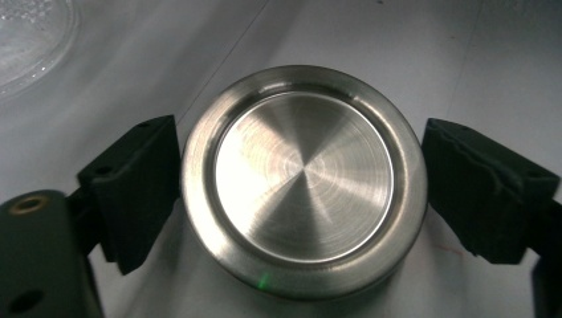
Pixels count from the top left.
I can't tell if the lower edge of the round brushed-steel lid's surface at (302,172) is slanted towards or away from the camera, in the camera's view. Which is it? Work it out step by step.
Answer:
Normal (right, down, forward): [0.03, -0.35, -0.94]
Result: towards the camera
